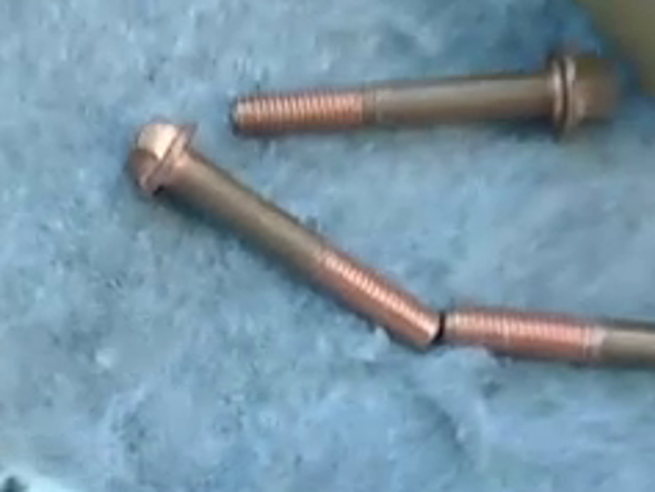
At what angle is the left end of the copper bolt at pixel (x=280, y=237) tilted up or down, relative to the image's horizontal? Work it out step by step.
Ends: left (x=133, y=142); right (x=438, y=338)
Result: 33 degrees up
